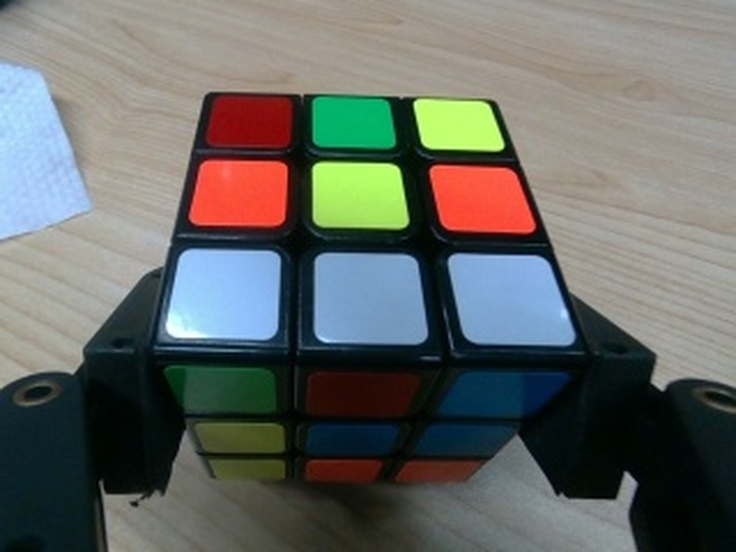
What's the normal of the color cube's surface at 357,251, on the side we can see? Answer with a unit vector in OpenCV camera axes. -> (0.14, -0.56, -0.82)
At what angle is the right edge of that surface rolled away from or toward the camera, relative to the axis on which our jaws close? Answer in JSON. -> {"direction": "none", "degrees": 0}
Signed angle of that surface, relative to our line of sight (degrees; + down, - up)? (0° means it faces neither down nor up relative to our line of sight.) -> -37
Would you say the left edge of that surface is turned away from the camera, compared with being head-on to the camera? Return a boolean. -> false
